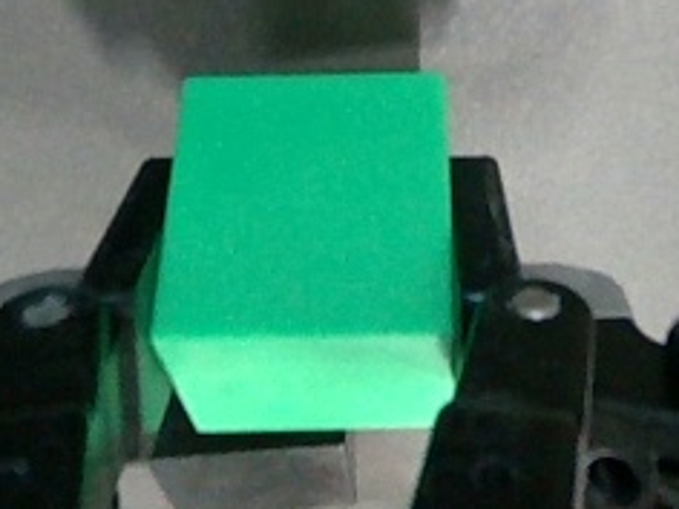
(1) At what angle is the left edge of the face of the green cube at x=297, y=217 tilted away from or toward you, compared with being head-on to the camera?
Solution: Away by 5 deg.
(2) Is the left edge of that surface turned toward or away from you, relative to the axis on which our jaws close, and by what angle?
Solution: 0 deg.
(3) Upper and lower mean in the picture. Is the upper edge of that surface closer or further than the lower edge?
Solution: Further.
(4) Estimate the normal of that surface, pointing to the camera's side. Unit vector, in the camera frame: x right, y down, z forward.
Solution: [-0.06, -0.40, -0.91]
